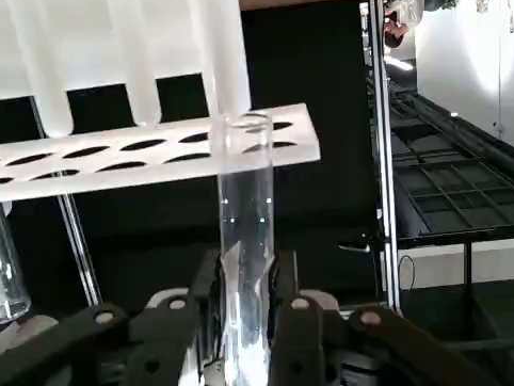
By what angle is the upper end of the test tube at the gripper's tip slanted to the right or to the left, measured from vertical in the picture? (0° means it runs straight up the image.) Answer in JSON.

{"direction": "none", "degrees": 0}

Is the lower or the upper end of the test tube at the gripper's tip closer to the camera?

Upper

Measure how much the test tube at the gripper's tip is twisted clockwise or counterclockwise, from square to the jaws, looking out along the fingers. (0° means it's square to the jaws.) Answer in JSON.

{"direction": "CW", "degrees": 1}

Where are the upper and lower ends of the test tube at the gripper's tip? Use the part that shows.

(245, 113) and (245, 385)

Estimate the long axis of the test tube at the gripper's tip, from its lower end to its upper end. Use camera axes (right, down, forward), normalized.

(0.00, -0.95, -0.31)

